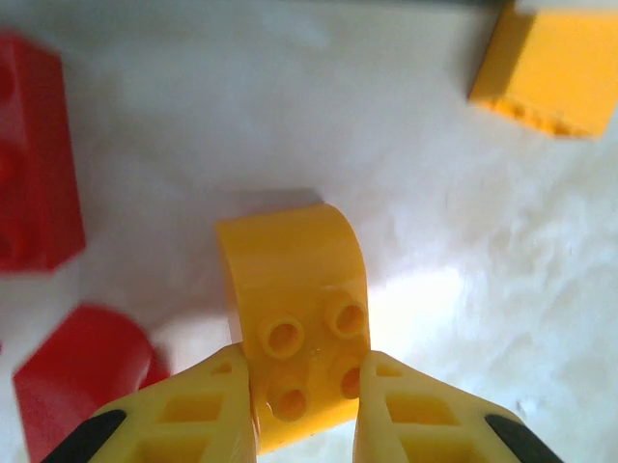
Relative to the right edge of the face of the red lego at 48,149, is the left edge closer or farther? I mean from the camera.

closer

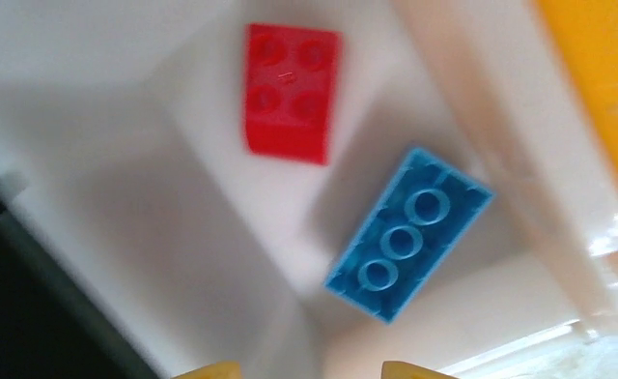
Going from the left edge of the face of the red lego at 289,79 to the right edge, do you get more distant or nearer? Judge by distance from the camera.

nearer

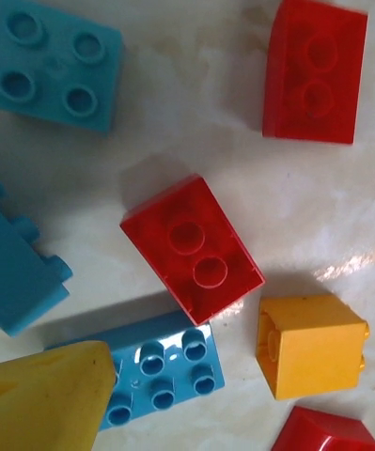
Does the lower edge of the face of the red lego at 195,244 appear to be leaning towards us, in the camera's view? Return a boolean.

false

